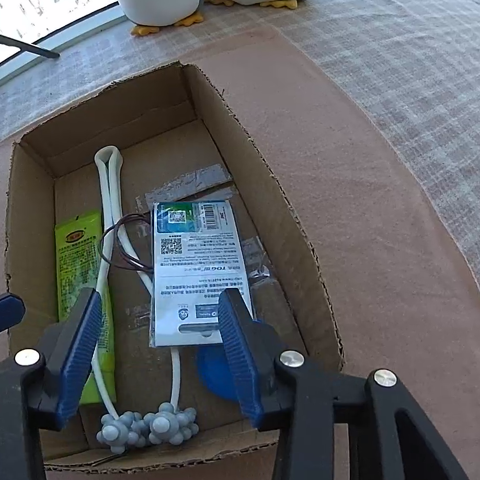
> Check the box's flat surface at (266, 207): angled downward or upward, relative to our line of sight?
downward
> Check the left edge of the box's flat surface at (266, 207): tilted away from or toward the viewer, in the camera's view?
away from the viewer
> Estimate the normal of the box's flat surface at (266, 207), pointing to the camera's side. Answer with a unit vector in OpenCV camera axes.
x=-0.93, y=0.29, z=-0.24
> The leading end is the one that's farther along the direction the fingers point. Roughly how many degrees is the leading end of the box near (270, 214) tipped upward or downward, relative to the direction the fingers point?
42 deg upward
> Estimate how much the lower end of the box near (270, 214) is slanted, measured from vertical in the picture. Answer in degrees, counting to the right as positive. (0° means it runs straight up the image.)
26
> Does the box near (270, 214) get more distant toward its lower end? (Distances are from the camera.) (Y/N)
N
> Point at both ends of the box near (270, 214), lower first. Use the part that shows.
(335, 371) and (187, 64)
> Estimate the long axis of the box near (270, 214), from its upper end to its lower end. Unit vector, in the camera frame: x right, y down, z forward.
x=0.36, y=0.85, z=-0.38
